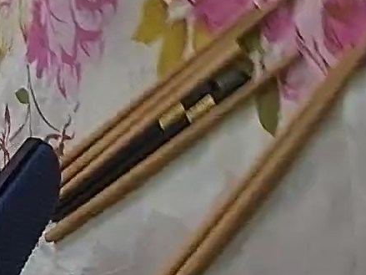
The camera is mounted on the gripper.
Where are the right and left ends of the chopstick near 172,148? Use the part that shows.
297,52 and 47,240

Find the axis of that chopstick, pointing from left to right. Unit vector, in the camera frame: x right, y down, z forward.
[0.64, -0.50, -0.59]

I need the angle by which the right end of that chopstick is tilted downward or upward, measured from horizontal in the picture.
37 deg upward

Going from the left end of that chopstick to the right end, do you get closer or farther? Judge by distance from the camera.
closer

